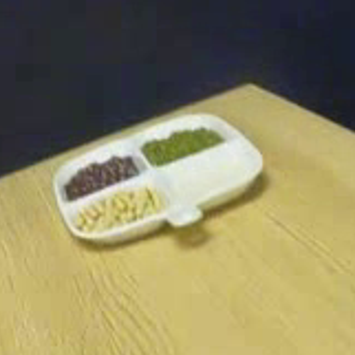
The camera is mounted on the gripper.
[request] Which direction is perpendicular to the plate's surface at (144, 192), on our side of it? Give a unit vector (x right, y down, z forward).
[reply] x=-0.31, y=-0.84, z=-0.43
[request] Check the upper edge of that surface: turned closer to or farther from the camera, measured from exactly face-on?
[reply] farther
